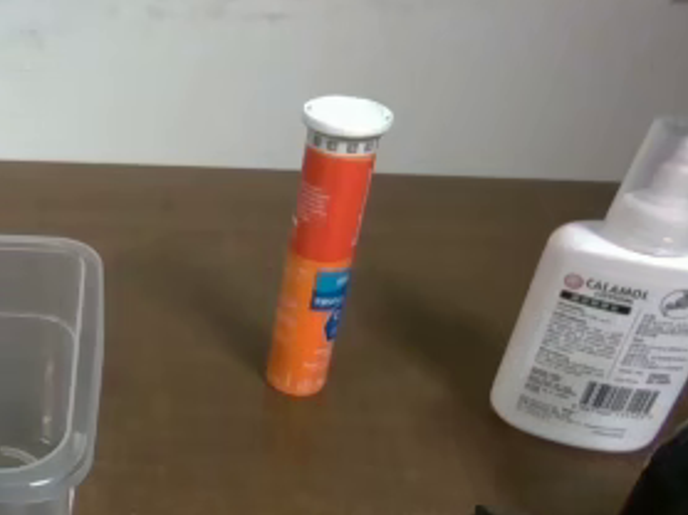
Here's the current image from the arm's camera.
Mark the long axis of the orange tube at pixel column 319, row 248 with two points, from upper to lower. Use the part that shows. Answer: column 347, row 98 and column 292, row 394
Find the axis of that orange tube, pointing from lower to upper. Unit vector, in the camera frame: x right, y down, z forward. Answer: x=0.16, y=-0.85, z=-0.50
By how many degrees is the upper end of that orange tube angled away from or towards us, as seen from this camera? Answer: 31° towards us
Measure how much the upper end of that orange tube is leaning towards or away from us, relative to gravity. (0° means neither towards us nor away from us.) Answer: 2° towards us
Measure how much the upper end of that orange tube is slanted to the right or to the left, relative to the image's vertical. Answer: 11° to the right
